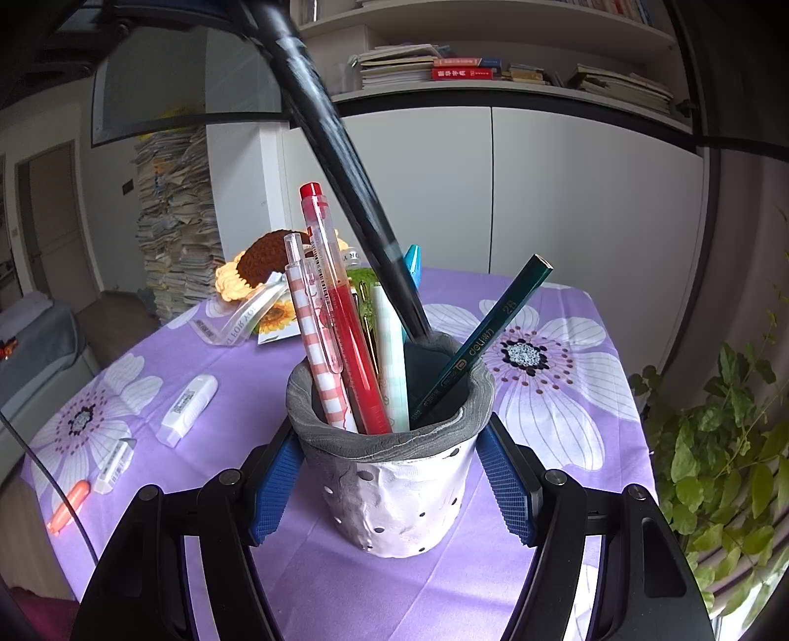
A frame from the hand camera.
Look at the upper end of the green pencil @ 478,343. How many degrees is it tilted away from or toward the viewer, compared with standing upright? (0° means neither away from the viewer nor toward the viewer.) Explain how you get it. Ends: upper 543,259; lower 407,423
Axis, lower to upper (right, down, forward): x=0.45, y=-0.73, z=-0.52
Up: x=-0.05, y=-0.88, z=-0.47
Result: away from the viewer by 1 degree
